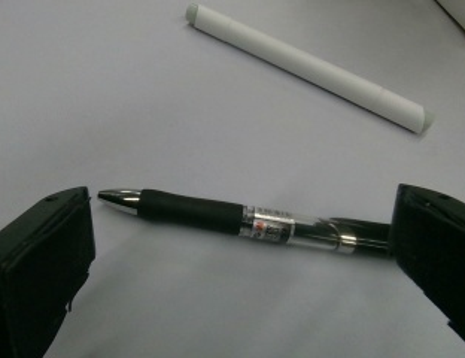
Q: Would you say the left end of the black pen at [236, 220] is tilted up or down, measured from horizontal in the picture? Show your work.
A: Ends: left [98, 197]; right [389, 244]
Result: Up
